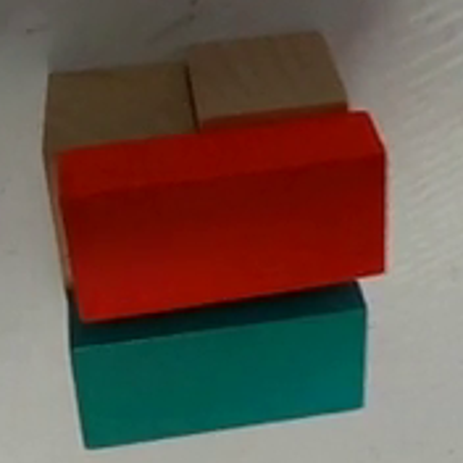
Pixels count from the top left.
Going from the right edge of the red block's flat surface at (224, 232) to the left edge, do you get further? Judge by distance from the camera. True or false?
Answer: False.
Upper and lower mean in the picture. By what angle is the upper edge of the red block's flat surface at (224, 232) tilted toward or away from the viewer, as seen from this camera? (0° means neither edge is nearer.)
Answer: Toward by 34 degrees.
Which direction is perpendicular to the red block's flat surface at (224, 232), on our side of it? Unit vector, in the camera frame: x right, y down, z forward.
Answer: x=0.14, y=0.55, z=-0.82
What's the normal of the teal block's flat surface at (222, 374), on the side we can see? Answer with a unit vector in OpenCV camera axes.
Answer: x=0.14, y=0.59, z=-0.79
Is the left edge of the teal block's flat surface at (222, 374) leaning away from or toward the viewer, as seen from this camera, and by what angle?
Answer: Toward by 11 degrees.
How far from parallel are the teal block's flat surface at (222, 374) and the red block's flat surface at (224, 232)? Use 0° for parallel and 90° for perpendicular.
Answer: 3 degrees.
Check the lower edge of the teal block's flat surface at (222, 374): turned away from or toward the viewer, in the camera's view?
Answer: Away.
